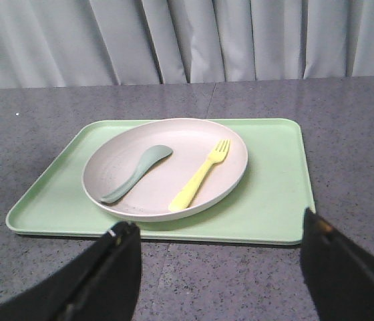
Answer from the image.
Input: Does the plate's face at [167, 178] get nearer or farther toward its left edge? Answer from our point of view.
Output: farther
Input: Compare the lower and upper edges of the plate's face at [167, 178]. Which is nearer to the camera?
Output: lower
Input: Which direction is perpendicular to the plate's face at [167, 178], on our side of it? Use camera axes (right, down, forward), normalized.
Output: x=-0.11, y=-0.79, z=-0.60
